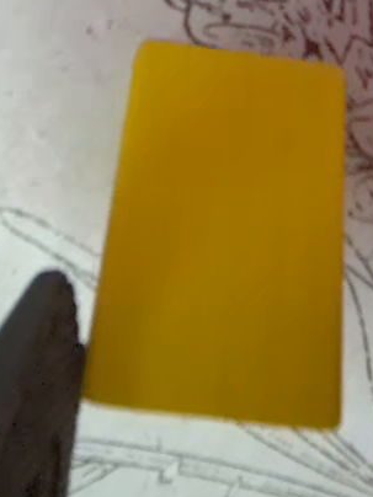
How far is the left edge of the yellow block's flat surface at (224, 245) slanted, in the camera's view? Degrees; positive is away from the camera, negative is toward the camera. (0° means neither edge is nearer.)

-2

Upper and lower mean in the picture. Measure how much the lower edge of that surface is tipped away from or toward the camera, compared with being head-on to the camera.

Toward by 5 degrees

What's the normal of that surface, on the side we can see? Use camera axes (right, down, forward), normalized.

(0.00, -0.08, -1.00)

